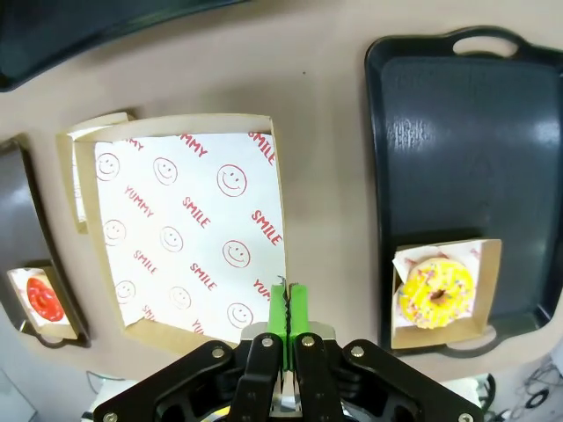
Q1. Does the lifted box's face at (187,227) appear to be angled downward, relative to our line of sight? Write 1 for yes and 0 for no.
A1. 1

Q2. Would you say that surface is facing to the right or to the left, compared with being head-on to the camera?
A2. left

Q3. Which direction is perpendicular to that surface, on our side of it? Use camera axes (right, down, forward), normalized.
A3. x=-0.23, y=0.30, z=-0.93

